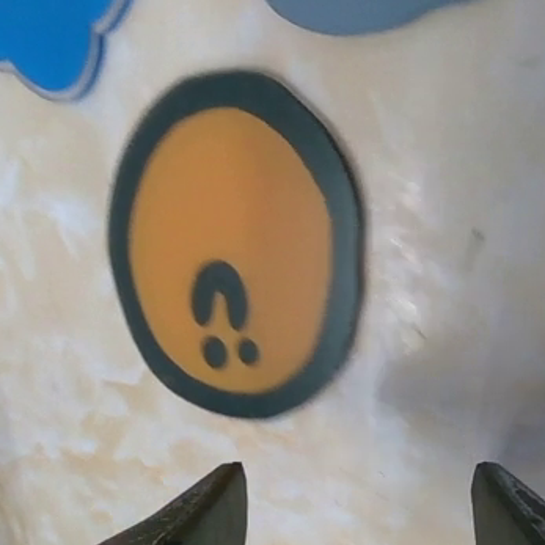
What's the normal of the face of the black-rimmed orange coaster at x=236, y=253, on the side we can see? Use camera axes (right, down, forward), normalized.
x=-0.62, y=0.19, z=-0.76

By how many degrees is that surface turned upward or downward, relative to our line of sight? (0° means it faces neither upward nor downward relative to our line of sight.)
Downward by 14°.

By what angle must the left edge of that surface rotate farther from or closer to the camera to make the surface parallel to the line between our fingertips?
Turn it closer to the camera by 31°.

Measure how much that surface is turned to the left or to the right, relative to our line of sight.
To the left by 42°.

